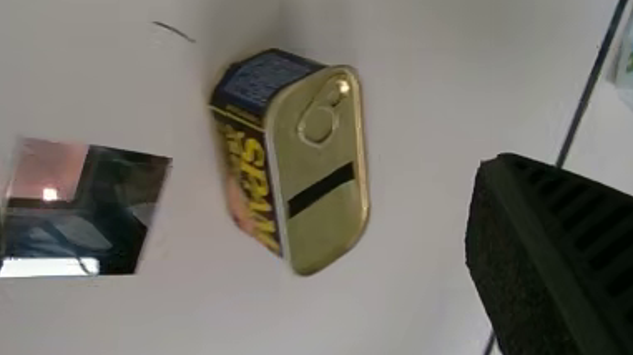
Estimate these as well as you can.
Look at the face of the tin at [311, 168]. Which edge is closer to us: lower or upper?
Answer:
Upper.
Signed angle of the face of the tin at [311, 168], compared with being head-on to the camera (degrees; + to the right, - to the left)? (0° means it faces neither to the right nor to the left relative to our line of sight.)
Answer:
44
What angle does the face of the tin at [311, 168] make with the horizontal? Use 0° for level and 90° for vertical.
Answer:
1°.
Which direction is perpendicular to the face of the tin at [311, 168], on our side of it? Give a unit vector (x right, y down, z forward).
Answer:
[0.65, 0.38, -0.66]
